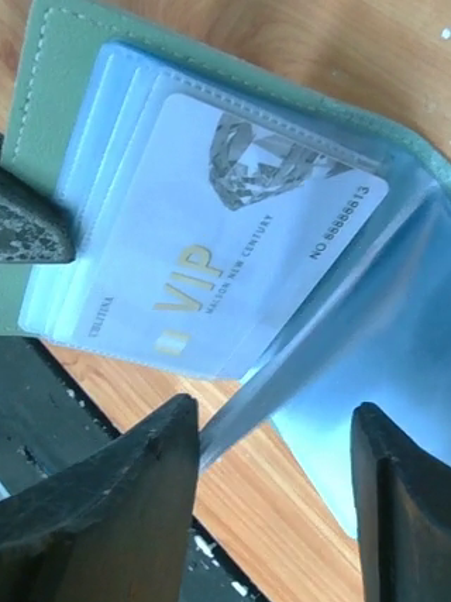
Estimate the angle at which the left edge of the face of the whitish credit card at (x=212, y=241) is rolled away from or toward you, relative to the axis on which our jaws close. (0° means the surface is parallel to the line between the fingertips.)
1 degree toward me.

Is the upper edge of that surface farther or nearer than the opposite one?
Nearer.

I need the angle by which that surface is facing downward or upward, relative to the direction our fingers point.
3 degrees upward.

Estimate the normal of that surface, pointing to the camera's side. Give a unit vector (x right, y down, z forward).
[-0.07, 0.69, -0.72]

